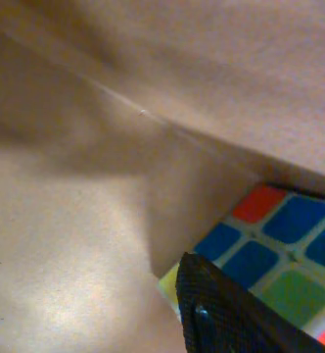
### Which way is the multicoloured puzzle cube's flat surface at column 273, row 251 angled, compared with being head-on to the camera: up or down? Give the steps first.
Normal (right, down, forward): (-0.52, -0.63, -0.58)
Result: up

